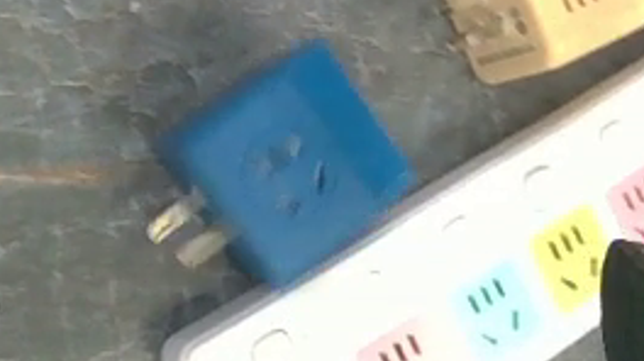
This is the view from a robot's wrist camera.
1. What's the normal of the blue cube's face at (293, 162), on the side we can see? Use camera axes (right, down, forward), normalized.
[0.38, -0.01, -0.92]
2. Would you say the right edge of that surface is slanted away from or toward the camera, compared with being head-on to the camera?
away
